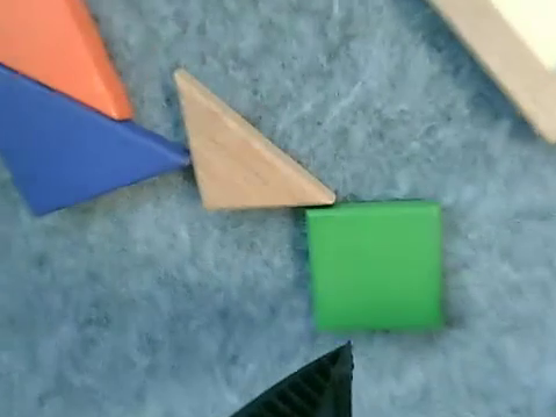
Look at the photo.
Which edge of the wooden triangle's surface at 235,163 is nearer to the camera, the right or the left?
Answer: the right edge
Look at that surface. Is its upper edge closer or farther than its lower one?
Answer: closer
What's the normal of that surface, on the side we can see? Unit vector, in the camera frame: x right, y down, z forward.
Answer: (-0.21, 0.27, -0.94)
